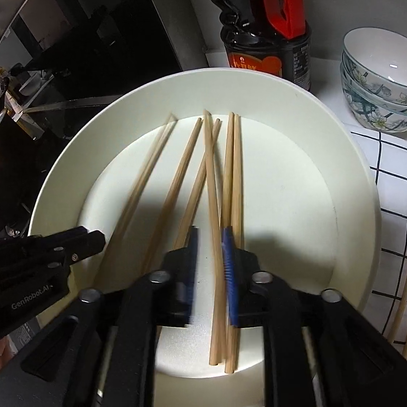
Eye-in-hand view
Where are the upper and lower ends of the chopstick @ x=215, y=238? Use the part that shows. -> x=206, y=109 and x=223, y=364
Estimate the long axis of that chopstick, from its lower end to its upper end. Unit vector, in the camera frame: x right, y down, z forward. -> [-0.04, -0.90, 0.43]
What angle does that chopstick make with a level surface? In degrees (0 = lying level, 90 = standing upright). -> 0 degrees.
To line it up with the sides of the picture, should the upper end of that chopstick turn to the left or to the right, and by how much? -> Turn it right by 4 degrees.
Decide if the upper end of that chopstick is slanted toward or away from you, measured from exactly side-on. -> Away.
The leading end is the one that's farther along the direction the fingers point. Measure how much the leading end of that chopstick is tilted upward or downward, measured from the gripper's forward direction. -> Up by 44 degrees.
